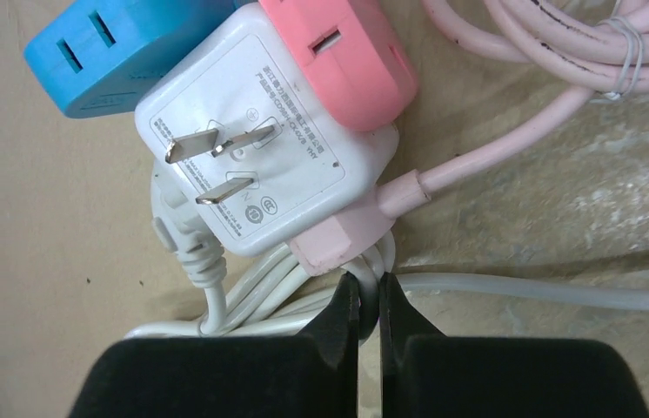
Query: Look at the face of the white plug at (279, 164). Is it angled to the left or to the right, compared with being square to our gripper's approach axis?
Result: To the left
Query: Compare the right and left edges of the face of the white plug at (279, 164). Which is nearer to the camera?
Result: The right edge
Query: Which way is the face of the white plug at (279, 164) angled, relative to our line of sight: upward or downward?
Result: Downward
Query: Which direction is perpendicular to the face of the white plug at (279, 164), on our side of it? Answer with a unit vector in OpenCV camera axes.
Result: [-0.25, 0.31, -0.92]
